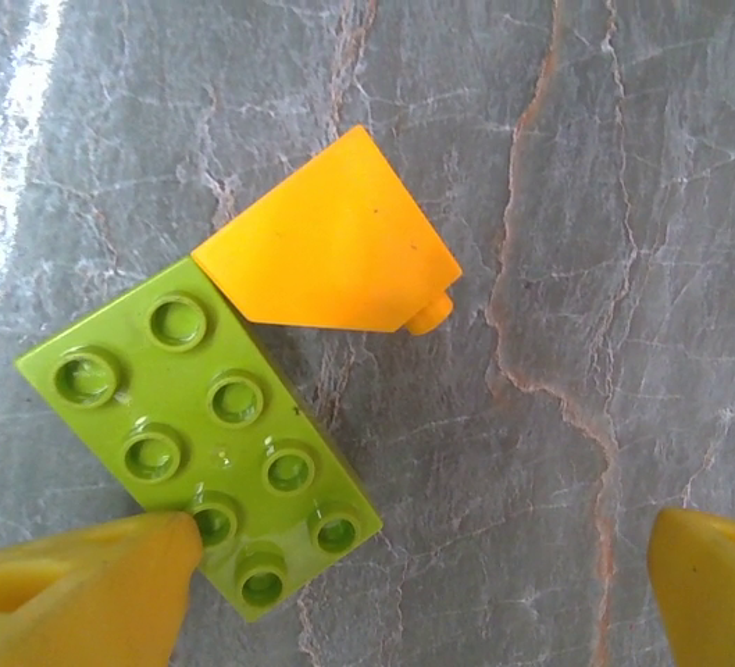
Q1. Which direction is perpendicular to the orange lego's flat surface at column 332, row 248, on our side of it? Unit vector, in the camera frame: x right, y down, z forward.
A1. [0.23, 0.21, -0.95]

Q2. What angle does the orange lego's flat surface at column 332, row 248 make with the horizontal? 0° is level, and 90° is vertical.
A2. 1°

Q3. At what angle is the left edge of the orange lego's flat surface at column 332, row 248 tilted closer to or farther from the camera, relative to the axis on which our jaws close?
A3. 19° closer

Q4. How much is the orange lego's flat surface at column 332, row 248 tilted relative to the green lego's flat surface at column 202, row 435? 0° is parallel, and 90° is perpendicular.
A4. 2°

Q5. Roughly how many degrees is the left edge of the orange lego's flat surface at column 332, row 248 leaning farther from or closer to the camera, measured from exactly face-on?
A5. 10° closer

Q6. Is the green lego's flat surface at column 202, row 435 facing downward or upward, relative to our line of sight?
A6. down

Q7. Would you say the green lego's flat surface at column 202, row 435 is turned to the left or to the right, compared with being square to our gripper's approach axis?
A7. right

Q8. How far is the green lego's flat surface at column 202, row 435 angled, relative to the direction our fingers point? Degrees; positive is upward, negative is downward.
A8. 11

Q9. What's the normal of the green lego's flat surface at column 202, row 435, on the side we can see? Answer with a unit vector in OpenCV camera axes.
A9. [0.21, 0.25, -0.95]

